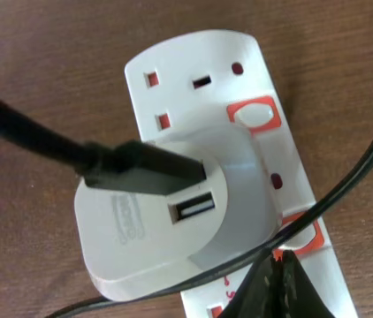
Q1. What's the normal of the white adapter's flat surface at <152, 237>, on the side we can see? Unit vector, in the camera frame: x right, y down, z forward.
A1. [-0.42, -0.16, -0.89]

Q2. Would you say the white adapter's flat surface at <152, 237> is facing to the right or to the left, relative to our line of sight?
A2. to the left

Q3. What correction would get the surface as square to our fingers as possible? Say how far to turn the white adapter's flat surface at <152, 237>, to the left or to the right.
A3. turn it 8 deg to the right

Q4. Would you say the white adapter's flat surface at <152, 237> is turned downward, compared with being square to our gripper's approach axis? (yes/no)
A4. no

